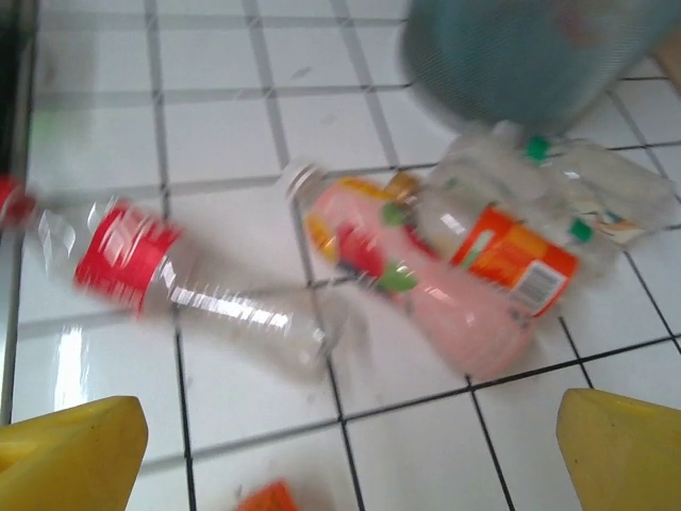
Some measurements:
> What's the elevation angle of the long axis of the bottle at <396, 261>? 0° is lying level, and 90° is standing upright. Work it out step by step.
Ends: right <514, 361>; left <286, 168>
Axis, left to right (right, down, forward): x=0.74, y=0.64, z=-0.22
Up: x=0.17, y=-0.43, z=-0.89
Result: 3°.
